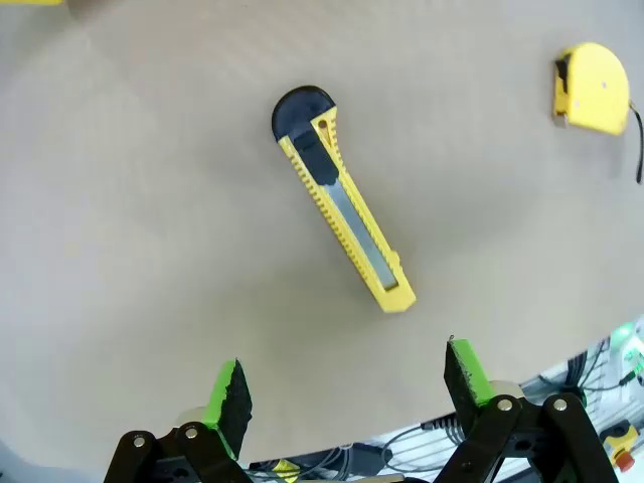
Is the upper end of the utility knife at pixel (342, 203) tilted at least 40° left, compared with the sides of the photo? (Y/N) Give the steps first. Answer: Ends: upper (283, 94); lower (399, 313)
Result: N
